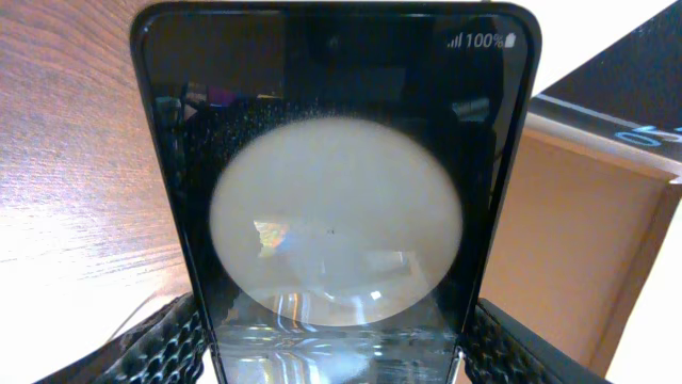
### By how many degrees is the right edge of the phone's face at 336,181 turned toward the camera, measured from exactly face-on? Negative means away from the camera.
0

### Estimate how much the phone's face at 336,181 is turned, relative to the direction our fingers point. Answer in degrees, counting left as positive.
-1

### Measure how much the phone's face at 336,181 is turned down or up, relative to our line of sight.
Down by 24°.

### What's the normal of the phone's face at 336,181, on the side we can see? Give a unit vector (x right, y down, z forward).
[0.01, 0.43, -0.90]

